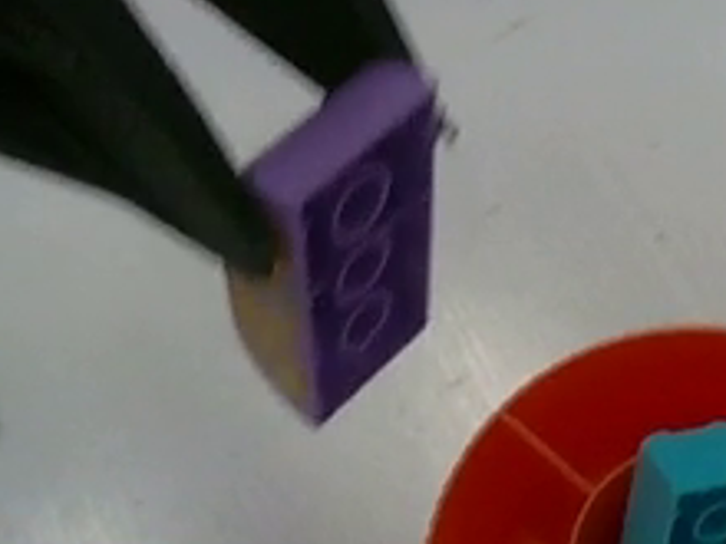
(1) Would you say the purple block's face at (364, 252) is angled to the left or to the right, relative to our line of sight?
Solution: Right.
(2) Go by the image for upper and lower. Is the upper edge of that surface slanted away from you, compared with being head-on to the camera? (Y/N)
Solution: N
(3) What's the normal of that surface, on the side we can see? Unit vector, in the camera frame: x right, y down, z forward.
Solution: (0.70, 0.51, -0.50)
